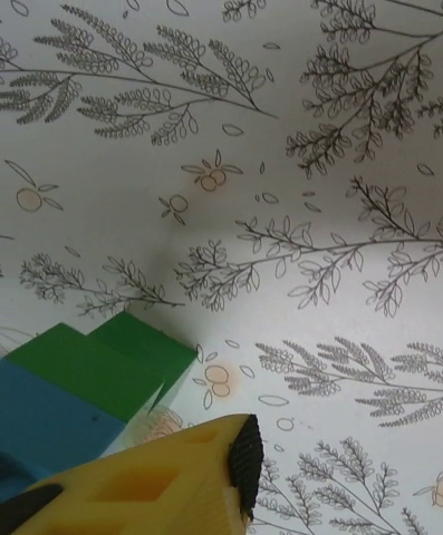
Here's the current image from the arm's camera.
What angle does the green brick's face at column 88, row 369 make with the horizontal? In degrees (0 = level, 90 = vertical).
80°

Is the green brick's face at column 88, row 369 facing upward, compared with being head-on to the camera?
yes

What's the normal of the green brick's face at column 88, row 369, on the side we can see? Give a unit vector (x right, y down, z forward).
(0.29, -0.77, -0.56)

